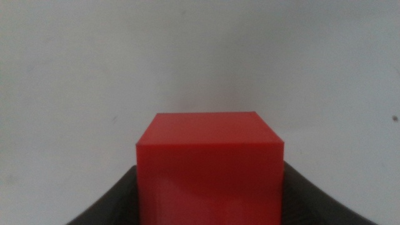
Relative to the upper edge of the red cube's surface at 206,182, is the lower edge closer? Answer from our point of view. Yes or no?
No.
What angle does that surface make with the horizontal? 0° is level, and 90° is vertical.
2 degrees.
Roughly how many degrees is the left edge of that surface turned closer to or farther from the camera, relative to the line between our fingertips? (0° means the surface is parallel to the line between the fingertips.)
2 degrees closer.
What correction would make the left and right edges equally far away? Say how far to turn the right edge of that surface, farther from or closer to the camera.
Turn it 3 degrees closer to the camera.
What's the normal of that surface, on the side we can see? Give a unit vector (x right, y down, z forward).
x=0.03, y=0.12, z=-0.99
